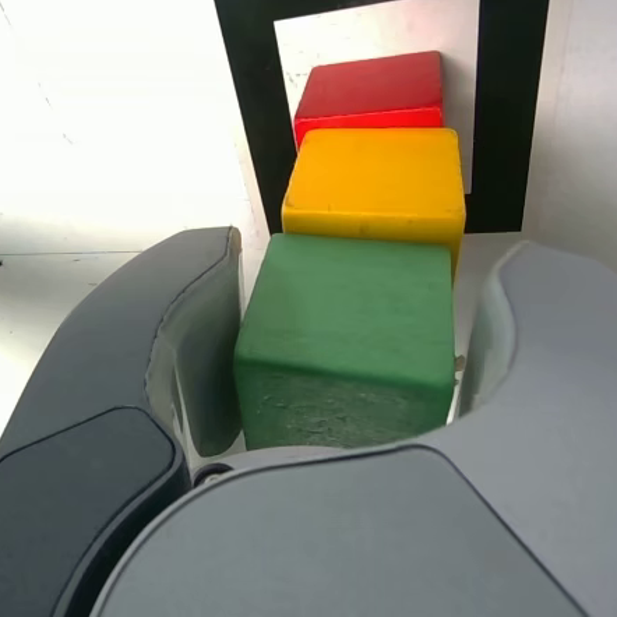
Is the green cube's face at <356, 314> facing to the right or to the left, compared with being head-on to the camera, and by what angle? 0°
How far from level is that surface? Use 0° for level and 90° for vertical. 85°
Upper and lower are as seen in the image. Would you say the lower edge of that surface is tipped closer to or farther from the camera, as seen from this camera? closer
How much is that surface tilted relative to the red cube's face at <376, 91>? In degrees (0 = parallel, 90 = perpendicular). 7°
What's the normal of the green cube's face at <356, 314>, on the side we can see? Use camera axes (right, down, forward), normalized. [-0.07, -0.65, -0.75]
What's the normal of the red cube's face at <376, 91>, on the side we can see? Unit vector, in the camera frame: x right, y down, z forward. [-0.14, -0.71, -0.69]
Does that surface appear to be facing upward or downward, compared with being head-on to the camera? up
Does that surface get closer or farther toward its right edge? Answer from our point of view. closer
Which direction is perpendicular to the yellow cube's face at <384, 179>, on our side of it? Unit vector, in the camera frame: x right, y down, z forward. [-0.06, -0.70, -0.72]
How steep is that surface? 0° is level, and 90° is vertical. 88°
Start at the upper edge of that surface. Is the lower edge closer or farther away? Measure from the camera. closer
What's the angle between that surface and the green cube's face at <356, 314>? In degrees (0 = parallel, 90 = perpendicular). 3°
